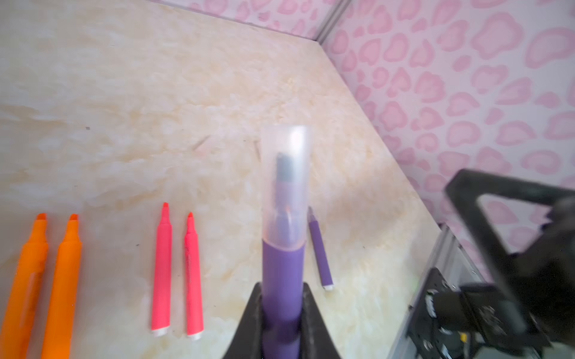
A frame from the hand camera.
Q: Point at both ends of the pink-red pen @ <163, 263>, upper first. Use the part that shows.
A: <165, 202> and <160, 335>
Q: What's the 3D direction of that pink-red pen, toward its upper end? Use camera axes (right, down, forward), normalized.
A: (-0.20, -0.90, 0.40)
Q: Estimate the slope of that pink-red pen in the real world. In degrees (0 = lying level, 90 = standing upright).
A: 0 deg
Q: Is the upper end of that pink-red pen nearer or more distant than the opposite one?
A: more distant
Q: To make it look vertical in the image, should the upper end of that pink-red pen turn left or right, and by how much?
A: turn it 2 deg left
